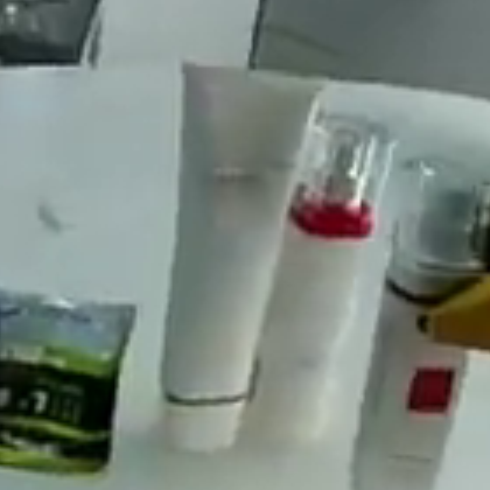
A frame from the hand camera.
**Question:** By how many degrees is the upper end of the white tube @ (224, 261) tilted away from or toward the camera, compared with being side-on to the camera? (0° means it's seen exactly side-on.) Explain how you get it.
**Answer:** Ends: upper (251, 71); lower (197, 451)
Axis, lower to upper (right, down, forward): [0.14, -0.92, -0.37]
Result: Toward the camera by 25°

